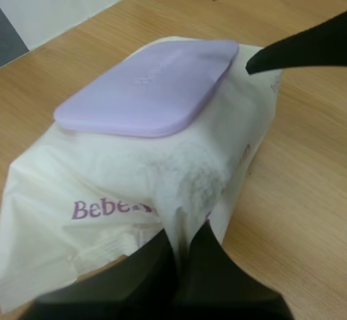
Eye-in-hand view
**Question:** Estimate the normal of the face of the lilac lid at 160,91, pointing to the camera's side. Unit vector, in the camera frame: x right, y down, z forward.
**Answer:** (-0.13, -0.71, -0.69)

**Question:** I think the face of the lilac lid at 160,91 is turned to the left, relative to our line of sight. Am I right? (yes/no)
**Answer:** Yes

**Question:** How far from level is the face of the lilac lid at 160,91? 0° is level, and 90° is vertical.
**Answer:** 17 degrees

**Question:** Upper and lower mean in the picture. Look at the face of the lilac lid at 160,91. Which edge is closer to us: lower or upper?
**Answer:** Lower

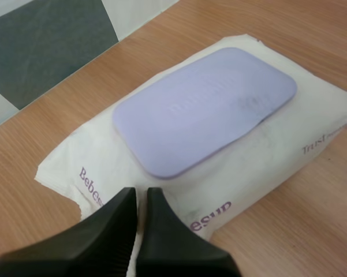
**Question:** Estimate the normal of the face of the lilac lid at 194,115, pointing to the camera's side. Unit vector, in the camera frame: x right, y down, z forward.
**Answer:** (-0.11, -0.49, -0.87)

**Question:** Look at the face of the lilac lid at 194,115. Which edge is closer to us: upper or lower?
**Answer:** Lower

